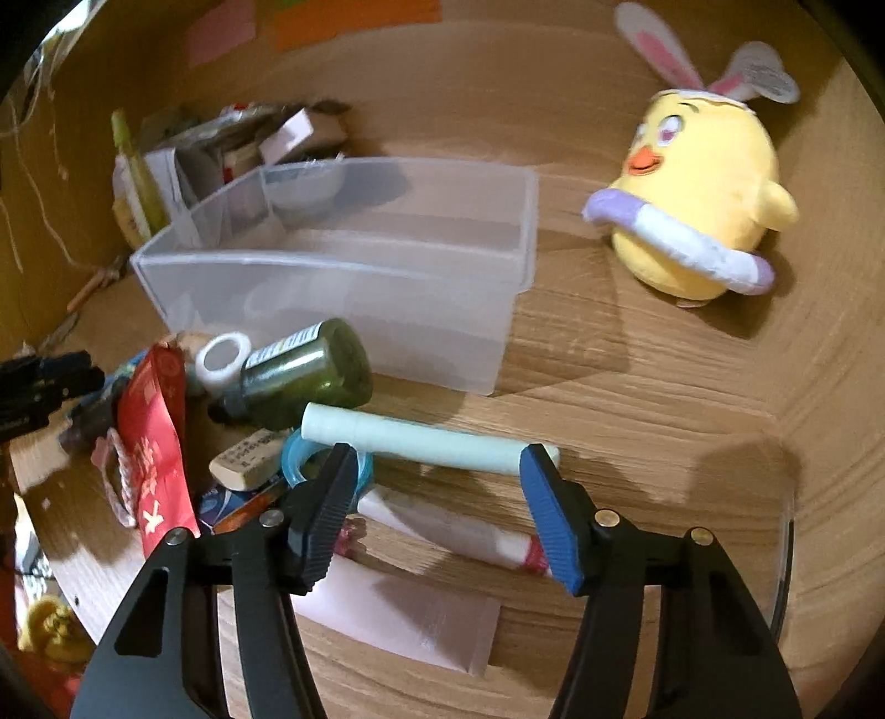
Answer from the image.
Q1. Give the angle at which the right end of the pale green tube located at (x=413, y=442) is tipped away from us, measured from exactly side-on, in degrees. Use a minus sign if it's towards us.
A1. 0

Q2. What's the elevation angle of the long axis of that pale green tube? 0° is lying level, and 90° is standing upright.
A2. 10 degrees

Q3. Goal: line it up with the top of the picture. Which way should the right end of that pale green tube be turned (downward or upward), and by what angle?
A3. Turn it 11 degrees upward

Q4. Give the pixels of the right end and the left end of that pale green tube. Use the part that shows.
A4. (x=524, y=461) and (x=302, y=417)

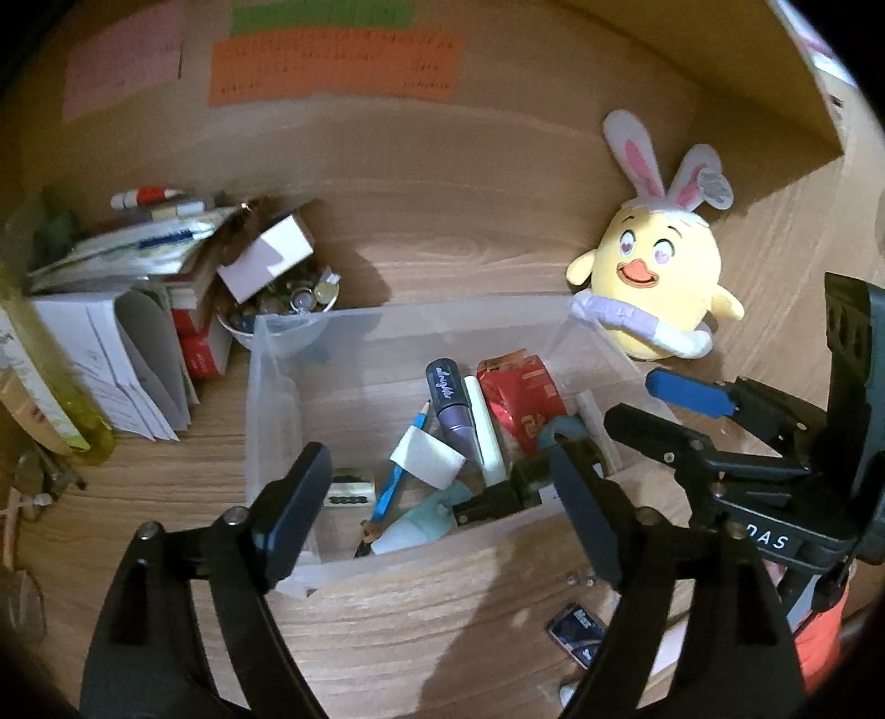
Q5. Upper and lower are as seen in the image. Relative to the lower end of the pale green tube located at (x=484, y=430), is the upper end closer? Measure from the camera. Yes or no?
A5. No

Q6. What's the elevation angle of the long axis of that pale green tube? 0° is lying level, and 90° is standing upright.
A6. 4 degrees

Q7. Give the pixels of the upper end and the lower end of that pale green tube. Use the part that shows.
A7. (x=471, y=374) and (x=497, y=485)

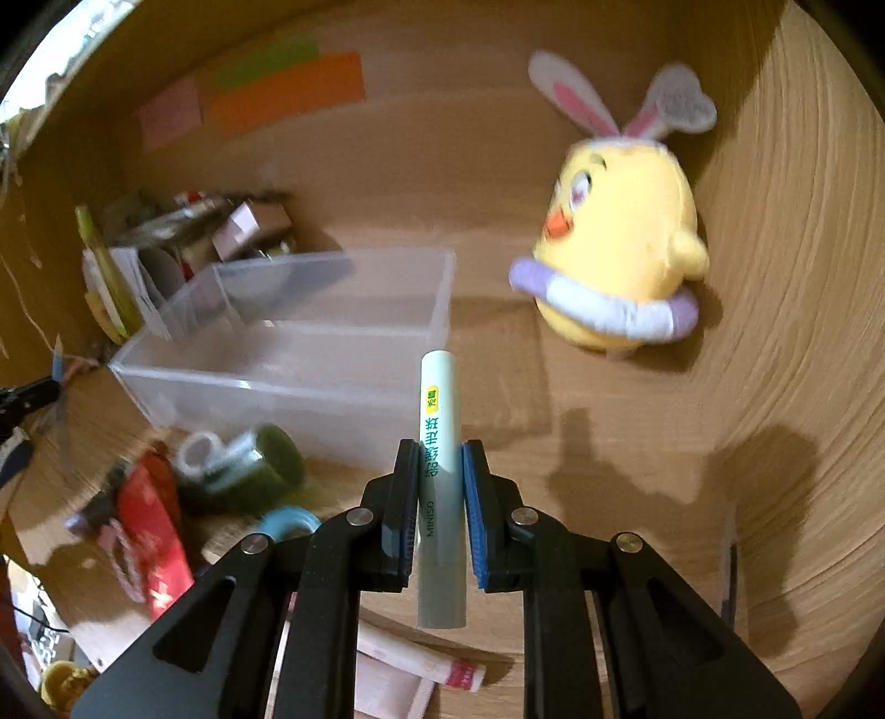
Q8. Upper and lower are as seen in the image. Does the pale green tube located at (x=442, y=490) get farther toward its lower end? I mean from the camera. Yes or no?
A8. No

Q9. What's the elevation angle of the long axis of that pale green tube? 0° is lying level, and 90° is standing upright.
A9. 14 degrees

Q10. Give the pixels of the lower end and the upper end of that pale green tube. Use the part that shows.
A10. (x=445, y=628) and (x=439, y=350)

